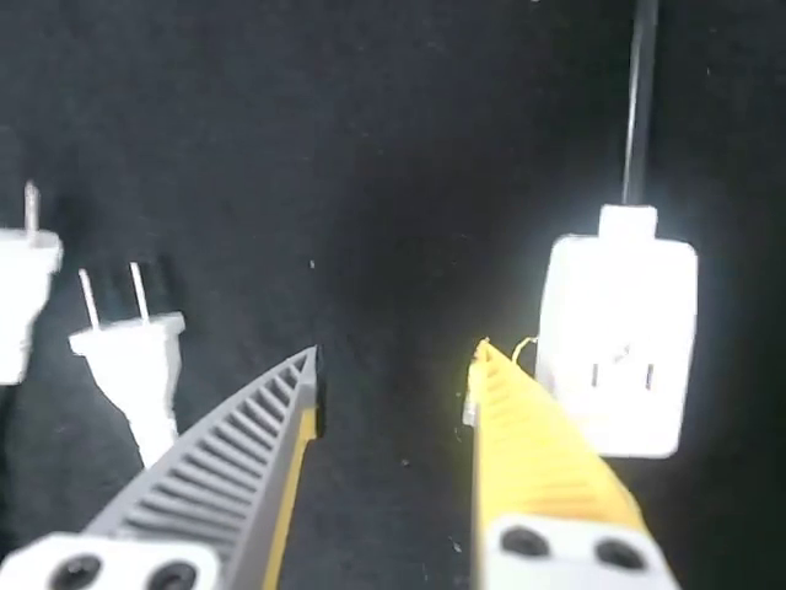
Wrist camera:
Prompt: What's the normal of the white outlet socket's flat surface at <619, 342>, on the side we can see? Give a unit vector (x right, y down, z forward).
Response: [-0.05, 0.08, -1.00]

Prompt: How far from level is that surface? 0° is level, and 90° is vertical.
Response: 4 degrees

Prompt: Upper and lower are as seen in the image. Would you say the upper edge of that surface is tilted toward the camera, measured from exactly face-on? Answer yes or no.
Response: yes

